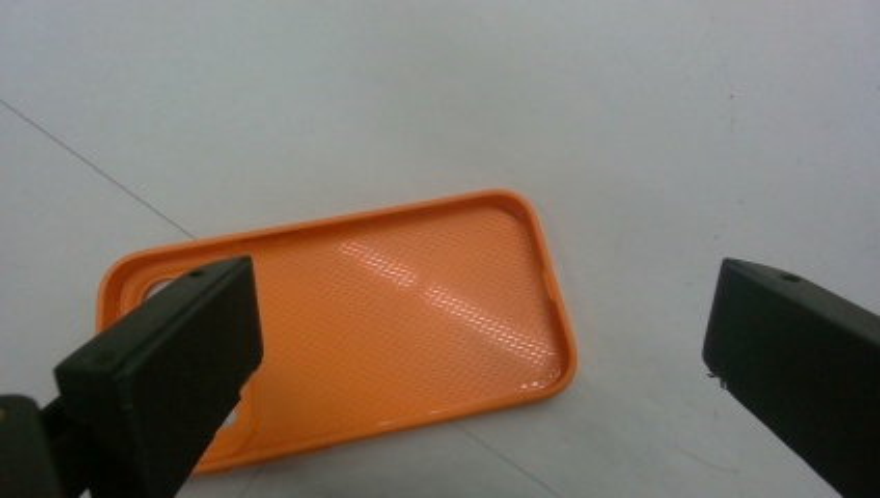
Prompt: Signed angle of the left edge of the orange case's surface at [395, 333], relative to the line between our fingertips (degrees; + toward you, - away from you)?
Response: 0

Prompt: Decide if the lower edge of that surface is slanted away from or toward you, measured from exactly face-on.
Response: Toward

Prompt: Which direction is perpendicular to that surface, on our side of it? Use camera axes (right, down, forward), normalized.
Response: x=0.01, y=-0.32, z=-0.95

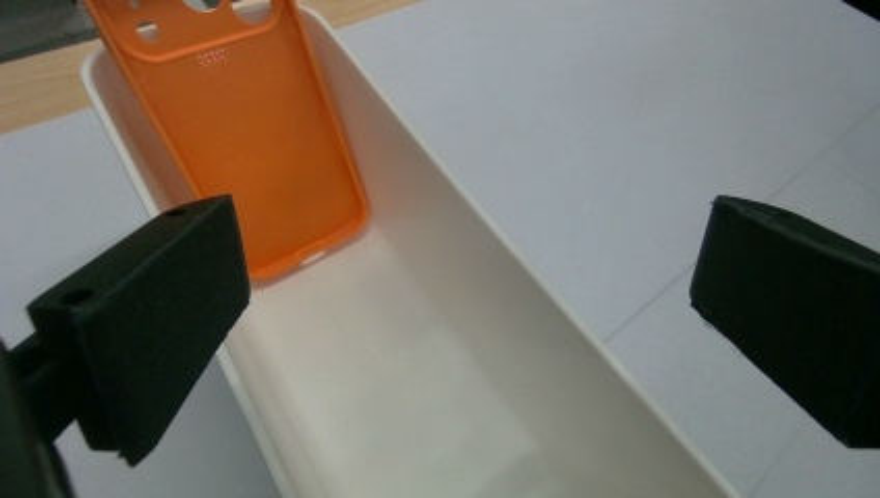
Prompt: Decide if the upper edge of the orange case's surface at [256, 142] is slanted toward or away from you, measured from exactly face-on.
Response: Toward

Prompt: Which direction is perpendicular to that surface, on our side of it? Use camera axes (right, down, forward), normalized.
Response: x=0.51, y=0.34, z=-0.79

